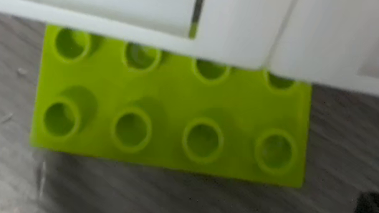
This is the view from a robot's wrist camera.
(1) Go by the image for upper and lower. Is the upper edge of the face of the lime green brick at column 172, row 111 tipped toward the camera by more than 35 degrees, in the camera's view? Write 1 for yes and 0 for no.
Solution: 0
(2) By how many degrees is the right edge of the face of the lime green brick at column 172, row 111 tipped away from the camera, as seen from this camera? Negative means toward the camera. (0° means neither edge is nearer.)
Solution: -4
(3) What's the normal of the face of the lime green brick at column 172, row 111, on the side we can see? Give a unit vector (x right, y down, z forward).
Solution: [-0.02, 0.23, -0.97]
